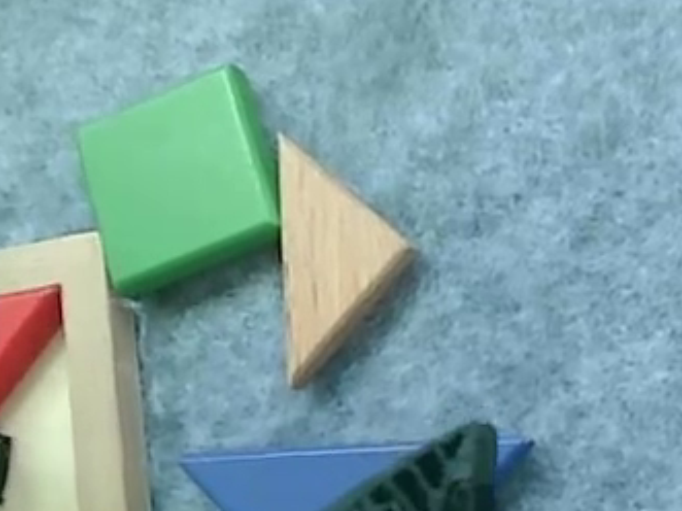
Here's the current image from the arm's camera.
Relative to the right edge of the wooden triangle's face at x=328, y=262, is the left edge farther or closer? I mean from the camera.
farther
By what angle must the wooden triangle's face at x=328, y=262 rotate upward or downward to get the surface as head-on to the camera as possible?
turn it downward by 8°
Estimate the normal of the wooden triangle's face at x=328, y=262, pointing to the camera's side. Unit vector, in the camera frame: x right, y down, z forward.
[-0.38, -0.14, -0.91]
